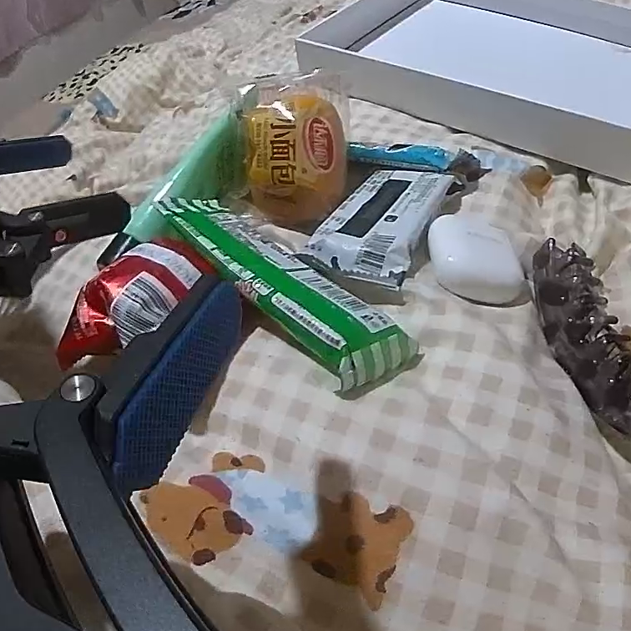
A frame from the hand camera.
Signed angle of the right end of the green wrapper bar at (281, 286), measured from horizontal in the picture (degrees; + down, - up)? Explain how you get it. Ends: right (401, 376); left (169, 186)
Result: 39
